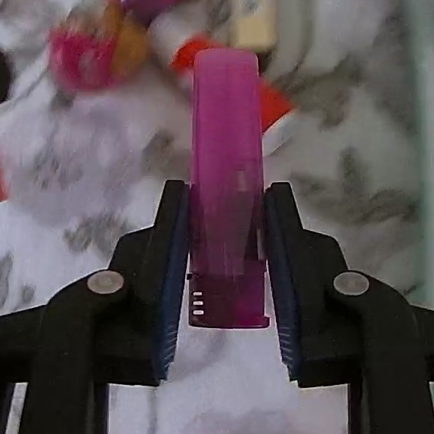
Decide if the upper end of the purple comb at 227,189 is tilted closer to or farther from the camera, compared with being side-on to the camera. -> farther
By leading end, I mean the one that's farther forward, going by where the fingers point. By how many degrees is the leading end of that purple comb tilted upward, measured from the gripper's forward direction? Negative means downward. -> 48
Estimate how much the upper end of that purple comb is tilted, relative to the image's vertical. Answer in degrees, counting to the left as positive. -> 1
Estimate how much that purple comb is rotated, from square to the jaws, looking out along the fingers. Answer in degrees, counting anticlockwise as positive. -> 1
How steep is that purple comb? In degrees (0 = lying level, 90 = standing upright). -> 6°
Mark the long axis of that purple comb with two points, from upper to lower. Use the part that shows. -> 224,48 and 229,328
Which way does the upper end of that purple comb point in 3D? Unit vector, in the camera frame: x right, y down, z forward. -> [-0.01, -0.99, 0.17]
